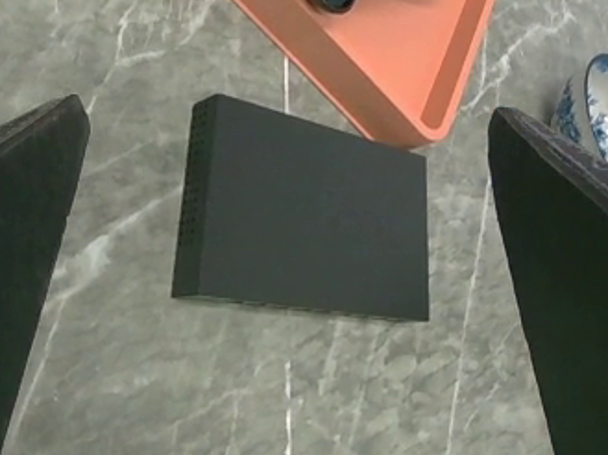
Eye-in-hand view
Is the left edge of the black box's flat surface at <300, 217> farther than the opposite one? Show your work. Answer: Normal (right, down, forward): [0.63, -0.09, -0.77]
Result: No
